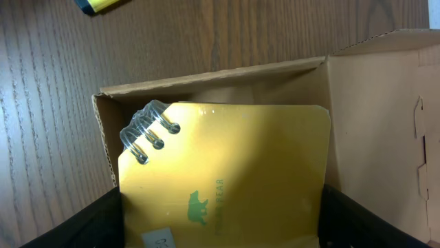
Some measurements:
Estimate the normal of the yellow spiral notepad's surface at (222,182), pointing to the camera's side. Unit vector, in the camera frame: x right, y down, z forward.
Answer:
x=0.06, y=0.10, z=-0.99
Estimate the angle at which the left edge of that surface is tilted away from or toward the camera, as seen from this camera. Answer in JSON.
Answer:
{"direction": "toward", "degrees": 5}
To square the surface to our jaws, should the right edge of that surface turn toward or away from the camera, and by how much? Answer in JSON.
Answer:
{"turn": "toward", "degrees": 4}
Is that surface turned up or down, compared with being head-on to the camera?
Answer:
Down.
